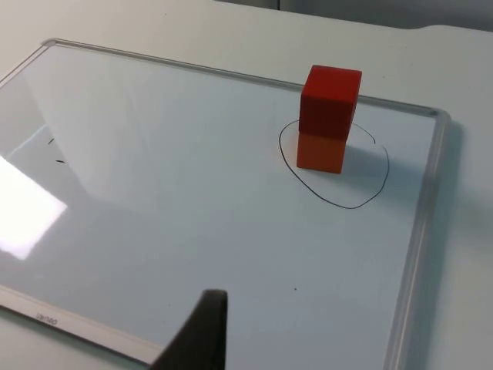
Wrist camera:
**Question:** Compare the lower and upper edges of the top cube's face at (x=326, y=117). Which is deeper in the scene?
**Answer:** lower

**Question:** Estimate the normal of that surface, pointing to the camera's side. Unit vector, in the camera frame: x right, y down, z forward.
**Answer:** [-0.26, 0.73, -0.63]

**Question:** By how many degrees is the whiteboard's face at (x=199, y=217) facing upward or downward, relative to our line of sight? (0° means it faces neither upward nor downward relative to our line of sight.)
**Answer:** up by 40 deg

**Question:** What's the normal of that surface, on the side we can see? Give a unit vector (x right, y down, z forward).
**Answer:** [-0.05, -0.68, -0.73]

